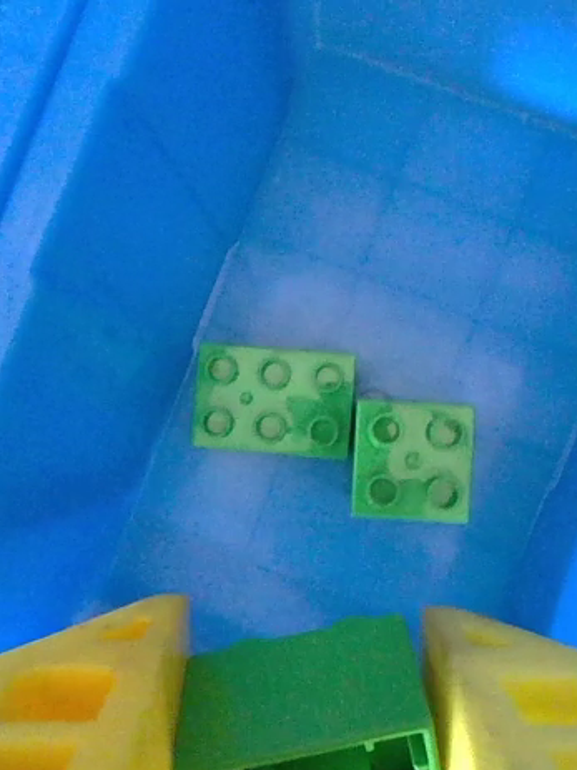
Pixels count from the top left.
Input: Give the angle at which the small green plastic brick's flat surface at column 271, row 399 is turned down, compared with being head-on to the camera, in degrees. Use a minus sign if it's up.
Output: -1
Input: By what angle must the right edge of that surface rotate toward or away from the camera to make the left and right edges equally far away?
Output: turn it away from the camera by 5 degrees
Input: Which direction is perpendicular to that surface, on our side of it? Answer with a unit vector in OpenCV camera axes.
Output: (-0.07, -0.03, -1.00)
